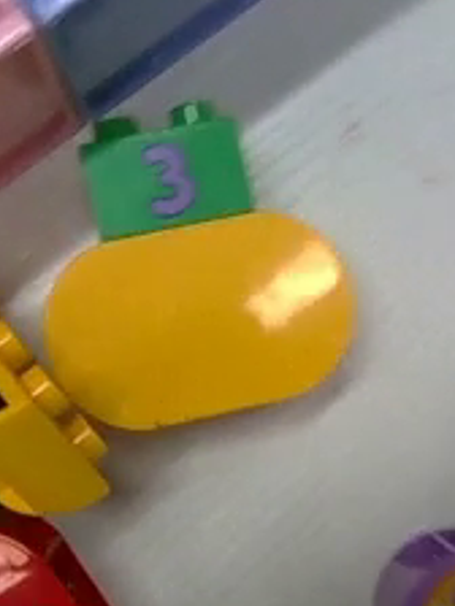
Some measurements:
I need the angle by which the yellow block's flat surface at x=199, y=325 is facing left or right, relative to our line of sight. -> Right by 1°.
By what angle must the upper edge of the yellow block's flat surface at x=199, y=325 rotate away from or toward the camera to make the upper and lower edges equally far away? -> Turn it toward the camera by 1°.
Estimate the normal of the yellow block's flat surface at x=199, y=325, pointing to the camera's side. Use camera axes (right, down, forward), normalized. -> [0.05, -0.04, -1.00]
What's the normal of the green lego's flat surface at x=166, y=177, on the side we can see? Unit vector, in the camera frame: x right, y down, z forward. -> [0.03, -0.06, -1.00]
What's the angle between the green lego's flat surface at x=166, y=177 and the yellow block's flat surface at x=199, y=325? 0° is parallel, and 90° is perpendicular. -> 1°.
